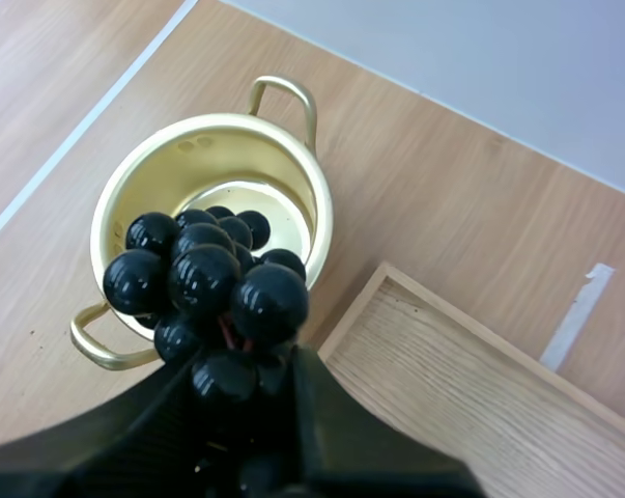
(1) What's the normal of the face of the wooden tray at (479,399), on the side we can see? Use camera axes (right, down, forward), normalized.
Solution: (-0.13, -0.28, -0.95)
